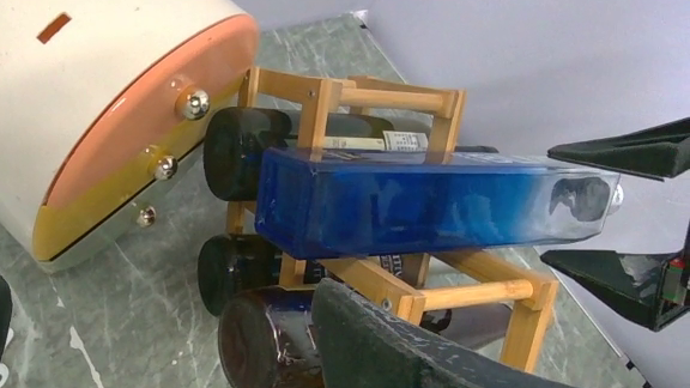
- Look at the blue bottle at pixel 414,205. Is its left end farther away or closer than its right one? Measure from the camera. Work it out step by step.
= Ends: left 255,210; right 618,200
Axis, right to left (right, down, forward): (-0.82, 0.01, -0.58)
Result: closer
